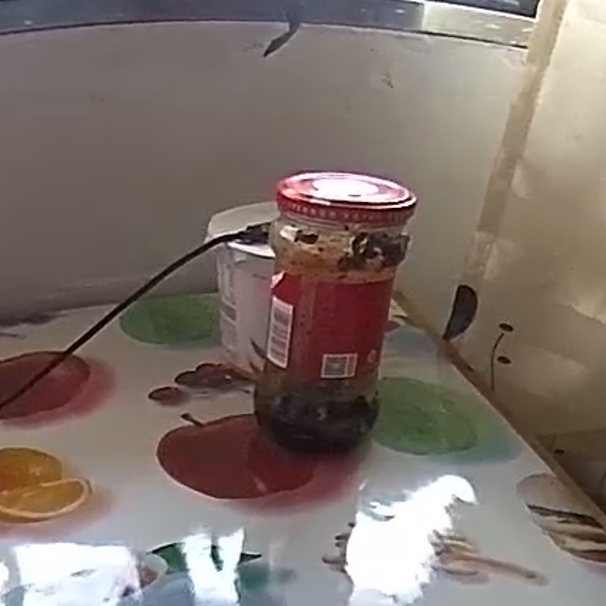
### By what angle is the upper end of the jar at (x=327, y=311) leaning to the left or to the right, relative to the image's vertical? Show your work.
Ends: upper (x=345, y=173); lower (x=312, y=451)
Result: right by 7 deg

